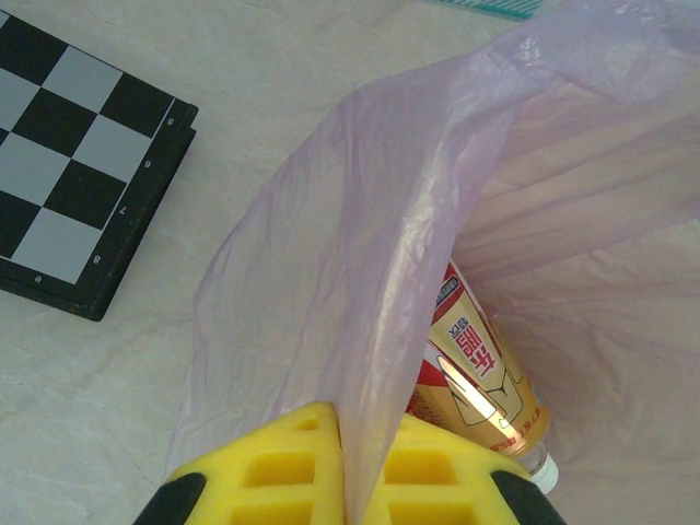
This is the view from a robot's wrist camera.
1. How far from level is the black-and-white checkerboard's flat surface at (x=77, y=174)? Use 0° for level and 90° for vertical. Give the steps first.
Normal (right, down, forward): x=0.38, y=-0.18, z=-0.91
Up: x=0.37, y=-0.19, z=-0.91
Result: 0°.
